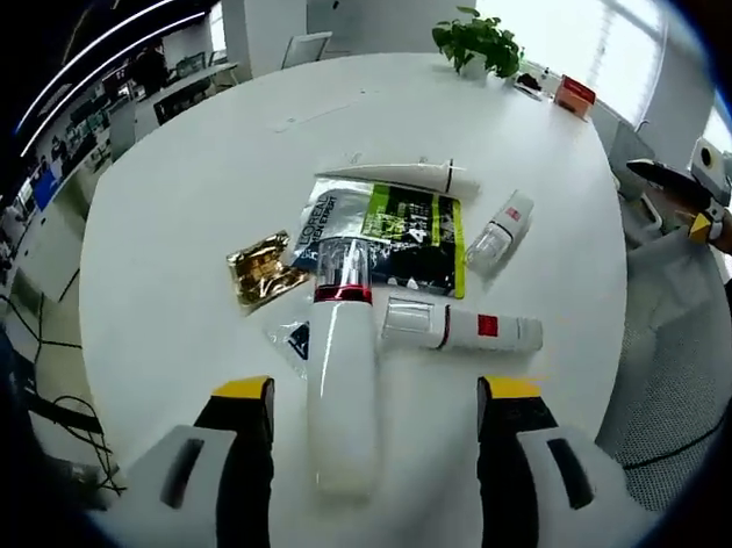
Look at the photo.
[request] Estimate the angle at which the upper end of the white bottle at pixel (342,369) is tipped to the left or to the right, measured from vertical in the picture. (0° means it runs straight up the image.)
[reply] 0 degrees
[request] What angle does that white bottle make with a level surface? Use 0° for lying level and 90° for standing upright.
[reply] 2 degrees
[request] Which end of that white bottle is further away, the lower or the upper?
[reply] Upper
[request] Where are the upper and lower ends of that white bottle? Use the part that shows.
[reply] (346,239) and (345,496)
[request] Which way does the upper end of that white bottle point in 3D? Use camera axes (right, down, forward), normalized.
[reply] (-0.01, -0.87, 0.49)
